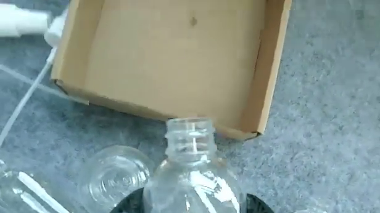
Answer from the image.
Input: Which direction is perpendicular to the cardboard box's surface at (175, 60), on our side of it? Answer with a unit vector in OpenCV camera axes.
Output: [0.10, -0.25, -0.96]
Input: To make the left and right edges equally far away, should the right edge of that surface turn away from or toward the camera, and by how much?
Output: Turn it 3 degrees toward the camera.
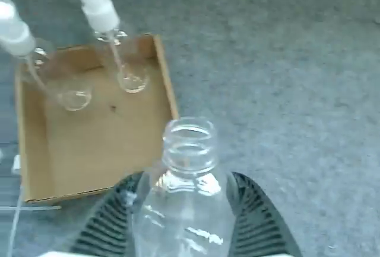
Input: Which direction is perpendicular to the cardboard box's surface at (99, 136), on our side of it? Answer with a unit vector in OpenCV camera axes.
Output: [-0.01, -0.28, -0.96]
